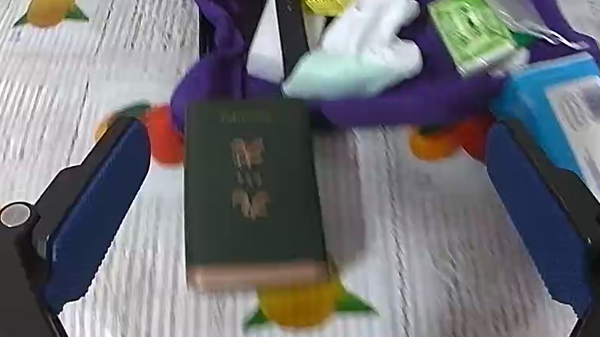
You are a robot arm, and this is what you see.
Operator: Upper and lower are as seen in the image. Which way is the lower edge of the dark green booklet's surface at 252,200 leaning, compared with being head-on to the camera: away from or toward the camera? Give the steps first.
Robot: Normal (right, down, forward): [0.03, -0.35, -0.94]
Result: Toward
